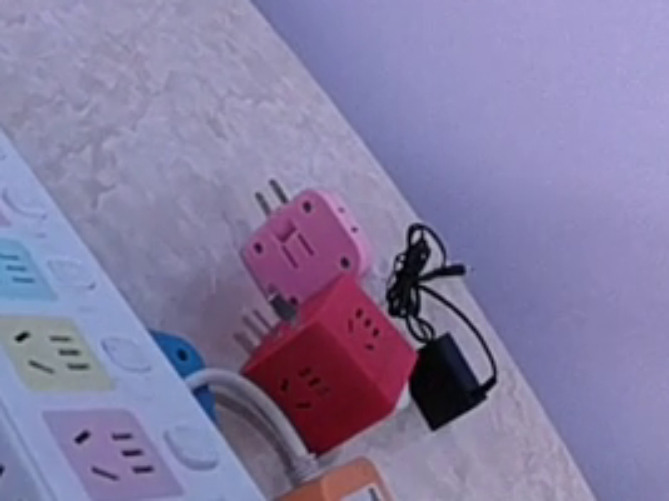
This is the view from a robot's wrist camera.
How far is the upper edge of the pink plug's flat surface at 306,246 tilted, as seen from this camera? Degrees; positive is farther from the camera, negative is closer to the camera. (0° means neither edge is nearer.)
-2
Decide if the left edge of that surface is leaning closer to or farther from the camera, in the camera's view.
Farther.
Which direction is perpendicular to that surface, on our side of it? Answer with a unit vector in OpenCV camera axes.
(-0.45, 0.04, -0.89)
